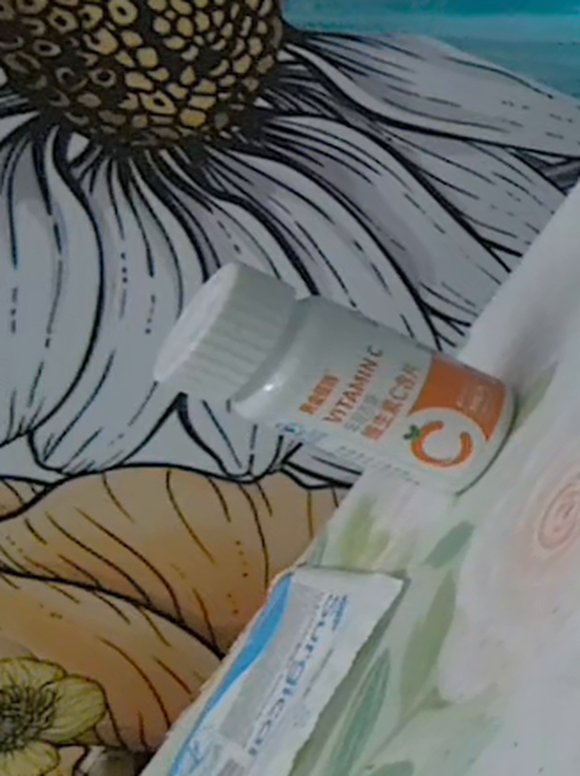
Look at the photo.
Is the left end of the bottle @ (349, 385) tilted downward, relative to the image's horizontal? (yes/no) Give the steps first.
Ends: left (181, 310); right (495, 450)
Result: No

